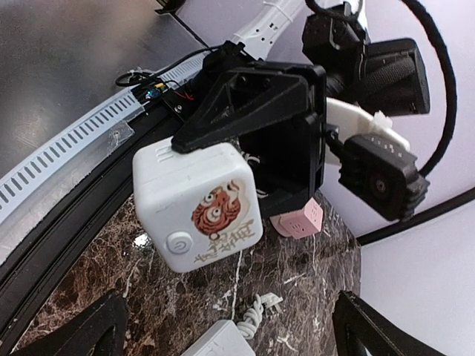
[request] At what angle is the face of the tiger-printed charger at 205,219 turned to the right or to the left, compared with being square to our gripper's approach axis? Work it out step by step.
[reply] Normal (right, down, forward): (0.36, 0.50, -0.78)
Fingers: (-0.02, -0.43, 0.90)
Result: to the right by 20°
